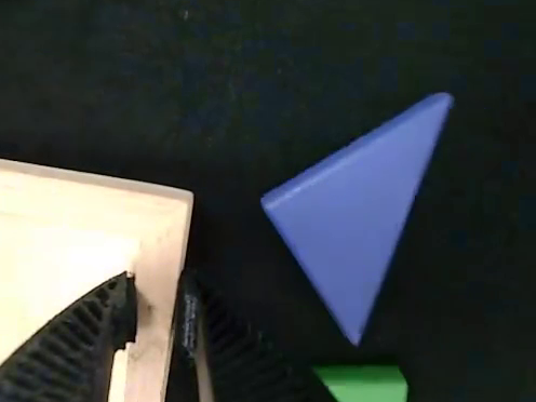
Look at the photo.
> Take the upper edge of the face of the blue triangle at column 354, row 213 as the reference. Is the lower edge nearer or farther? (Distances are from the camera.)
Farther
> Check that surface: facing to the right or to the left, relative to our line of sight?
To the right
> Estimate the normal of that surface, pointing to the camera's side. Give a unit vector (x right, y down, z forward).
(0.12, 0.27, -0.96)
